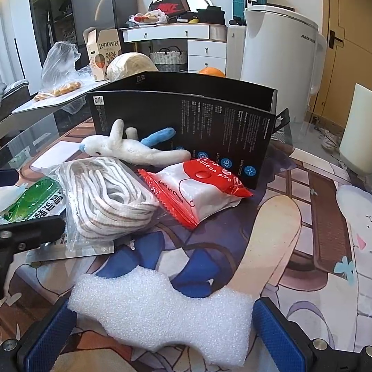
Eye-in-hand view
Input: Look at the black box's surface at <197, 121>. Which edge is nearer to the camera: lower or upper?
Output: Upper
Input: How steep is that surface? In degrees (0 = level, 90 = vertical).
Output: 90°
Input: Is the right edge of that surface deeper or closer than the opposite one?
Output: Closer
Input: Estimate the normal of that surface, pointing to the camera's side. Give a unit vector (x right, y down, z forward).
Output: (-0.38, 0.57, -0.73)
